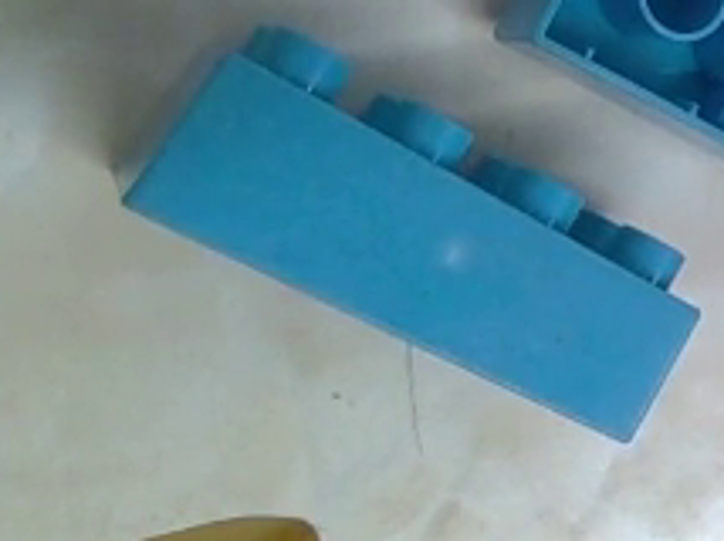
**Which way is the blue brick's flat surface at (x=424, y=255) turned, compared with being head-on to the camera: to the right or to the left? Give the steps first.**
Normal (right, down, forward): [0.19, 0.15, -0.97]
Result: right

